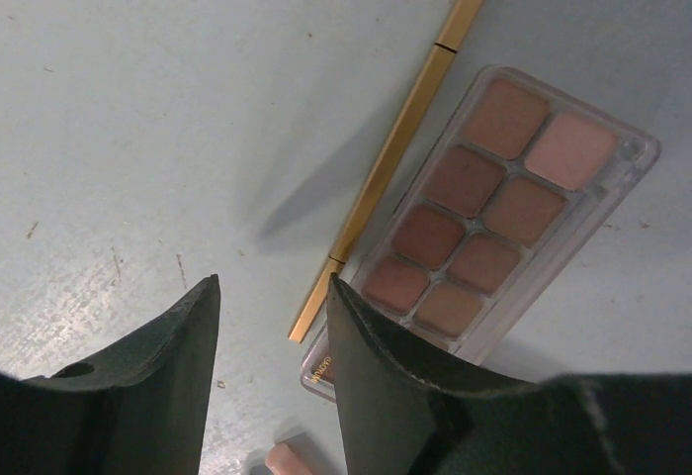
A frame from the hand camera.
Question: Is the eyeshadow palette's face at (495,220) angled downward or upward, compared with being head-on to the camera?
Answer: down

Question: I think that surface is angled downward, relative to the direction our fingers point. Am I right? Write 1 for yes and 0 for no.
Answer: 0

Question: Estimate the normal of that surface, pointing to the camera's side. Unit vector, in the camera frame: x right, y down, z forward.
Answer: x=-0.02, y=0.39, z=-0.92

